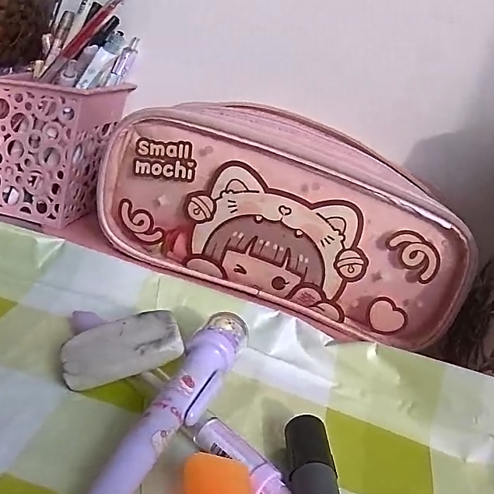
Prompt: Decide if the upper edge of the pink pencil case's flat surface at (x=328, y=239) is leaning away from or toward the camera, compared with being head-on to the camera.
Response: toward

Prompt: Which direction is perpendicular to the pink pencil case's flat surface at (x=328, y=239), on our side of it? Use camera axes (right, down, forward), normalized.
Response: [-0.12, 0.28, -0.95]

